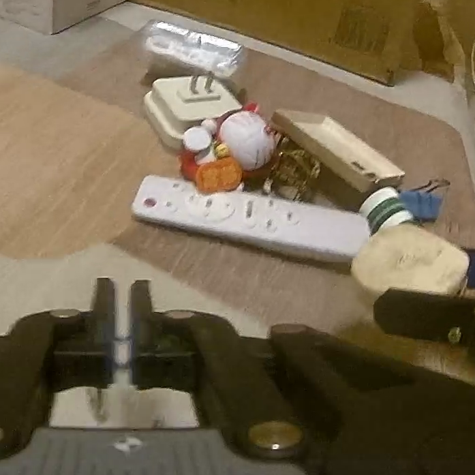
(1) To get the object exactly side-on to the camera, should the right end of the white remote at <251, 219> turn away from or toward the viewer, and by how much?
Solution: Turn it 3 degrees toward the viewer
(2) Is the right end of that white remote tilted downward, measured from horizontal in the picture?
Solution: Yep
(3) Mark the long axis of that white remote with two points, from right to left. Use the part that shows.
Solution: <368, 244> and <135, 193>
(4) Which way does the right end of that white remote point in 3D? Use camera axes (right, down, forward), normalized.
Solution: x=0.98, y=0.22, z=0.03
